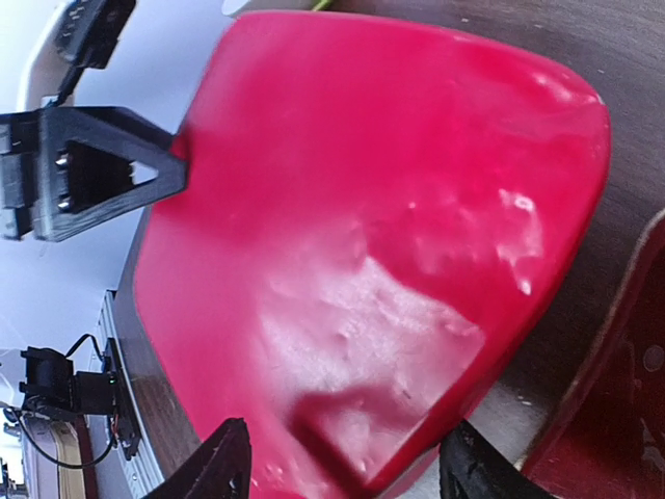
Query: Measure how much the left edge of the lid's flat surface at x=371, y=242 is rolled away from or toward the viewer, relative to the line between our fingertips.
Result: 37° away from the viewer
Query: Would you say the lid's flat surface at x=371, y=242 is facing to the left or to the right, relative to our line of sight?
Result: To the left
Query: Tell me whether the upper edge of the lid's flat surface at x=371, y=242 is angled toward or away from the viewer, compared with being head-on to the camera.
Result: Away from the viewer
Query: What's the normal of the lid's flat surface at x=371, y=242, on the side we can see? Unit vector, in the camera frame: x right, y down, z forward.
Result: [-0.63, -0.13, -0.76]
